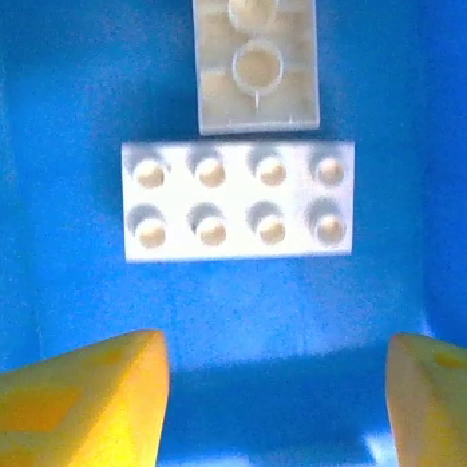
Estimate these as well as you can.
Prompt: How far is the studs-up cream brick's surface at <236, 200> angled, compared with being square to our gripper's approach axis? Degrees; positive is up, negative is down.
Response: 23

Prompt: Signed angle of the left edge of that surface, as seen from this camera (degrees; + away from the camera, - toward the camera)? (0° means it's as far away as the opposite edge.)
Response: -4

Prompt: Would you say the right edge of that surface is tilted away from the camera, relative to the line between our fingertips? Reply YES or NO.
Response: YES

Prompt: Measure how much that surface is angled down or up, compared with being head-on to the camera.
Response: down by 8°

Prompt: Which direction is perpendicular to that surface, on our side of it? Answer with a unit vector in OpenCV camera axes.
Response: (0.06, 0.20, -0.98)

